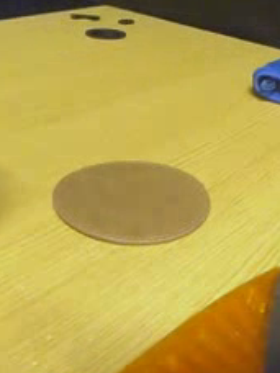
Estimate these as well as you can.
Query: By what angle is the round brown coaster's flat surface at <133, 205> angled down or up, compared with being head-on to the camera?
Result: 57 deg up.
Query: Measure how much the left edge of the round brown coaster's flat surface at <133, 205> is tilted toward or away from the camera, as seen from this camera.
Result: 1 deg toward the camera.
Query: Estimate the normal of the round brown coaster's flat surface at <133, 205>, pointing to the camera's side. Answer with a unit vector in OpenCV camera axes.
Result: (0.03, -0.86, -0.52)
